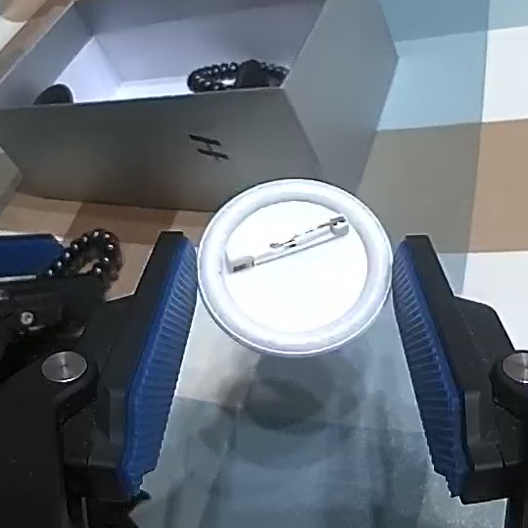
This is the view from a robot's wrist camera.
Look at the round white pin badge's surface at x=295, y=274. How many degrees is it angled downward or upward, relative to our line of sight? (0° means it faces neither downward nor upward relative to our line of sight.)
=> 20° upward
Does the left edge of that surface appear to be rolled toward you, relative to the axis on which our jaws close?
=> No
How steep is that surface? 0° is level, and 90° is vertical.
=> 18°
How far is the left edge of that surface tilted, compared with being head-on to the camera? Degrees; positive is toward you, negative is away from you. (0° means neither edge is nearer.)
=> -13
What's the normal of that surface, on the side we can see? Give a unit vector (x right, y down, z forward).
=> (-0.26, -0.35, -0.90)
